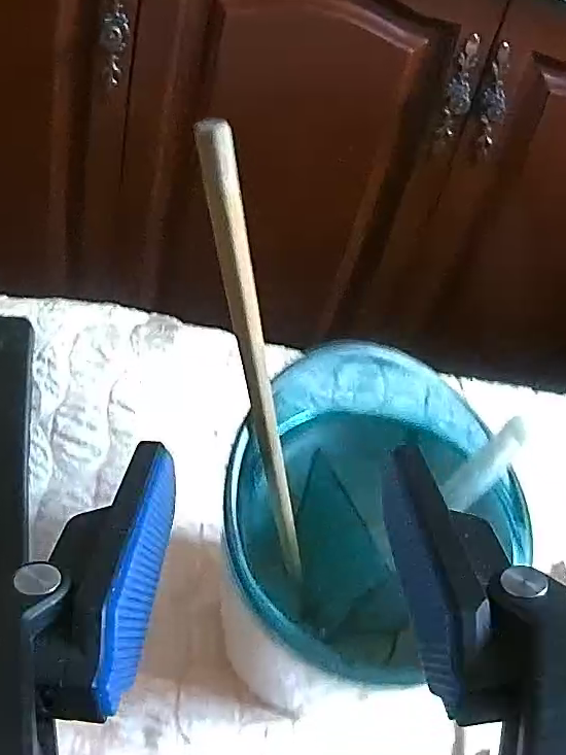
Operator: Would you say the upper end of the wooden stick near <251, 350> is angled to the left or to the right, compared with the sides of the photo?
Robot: Left
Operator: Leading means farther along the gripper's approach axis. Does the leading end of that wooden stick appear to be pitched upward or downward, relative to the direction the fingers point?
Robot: Down
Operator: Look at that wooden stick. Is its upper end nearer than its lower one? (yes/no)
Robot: Yes
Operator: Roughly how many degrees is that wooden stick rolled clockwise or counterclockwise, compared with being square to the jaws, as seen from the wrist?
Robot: 9° CCW
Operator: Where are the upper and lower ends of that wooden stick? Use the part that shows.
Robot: <209, 118> and <296, 580>
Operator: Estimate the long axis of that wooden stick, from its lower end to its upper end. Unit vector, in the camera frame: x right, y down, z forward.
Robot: x=-0.12, y=-0.78, z=-0.62
